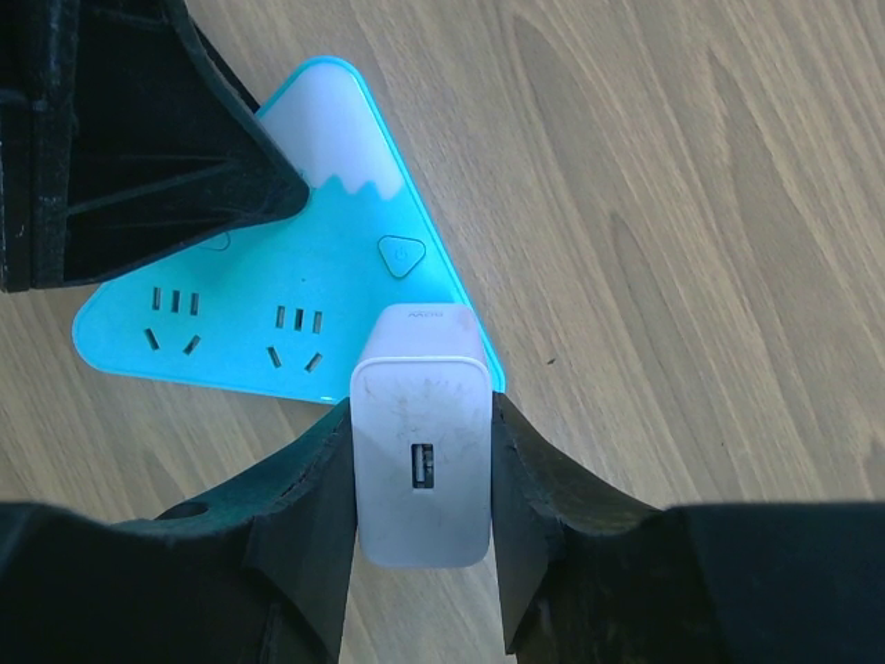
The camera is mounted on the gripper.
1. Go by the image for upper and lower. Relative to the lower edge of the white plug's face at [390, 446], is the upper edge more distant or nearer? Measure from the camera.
nearer
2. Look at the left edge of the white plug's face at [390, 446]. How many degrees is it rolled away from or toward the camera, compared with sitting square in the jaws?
toward by 1 deg
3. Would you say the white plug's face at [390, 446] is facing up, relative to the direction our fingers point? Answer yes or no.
yes
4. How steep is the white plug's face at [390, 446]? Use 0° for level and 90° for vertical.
11 deg
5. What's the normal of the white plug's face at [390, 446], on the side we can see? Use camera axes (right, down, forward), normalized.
[0.01, 0.13, -0.99]
